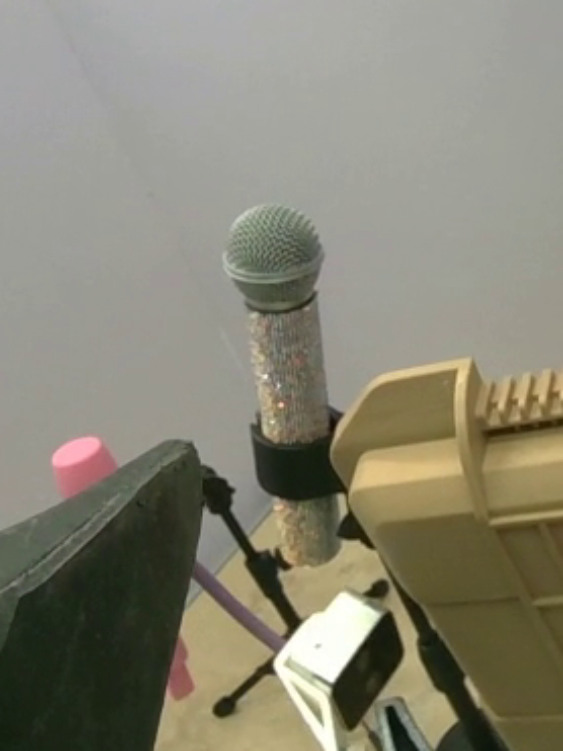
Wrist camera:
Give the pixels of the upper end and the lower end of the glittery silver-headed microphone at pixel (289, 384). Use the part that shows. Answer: (268, 204) and (310, 565)
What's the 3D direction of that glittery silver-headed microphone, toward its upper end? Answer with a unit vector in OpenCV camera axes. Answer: [-0.10, -0.87, -0.49]
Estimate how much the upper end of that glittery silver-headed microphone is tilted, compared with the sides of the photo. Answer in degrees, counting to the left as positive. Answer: 7
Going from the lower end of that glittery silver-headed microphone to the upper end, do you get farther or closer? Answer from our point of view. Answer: closer
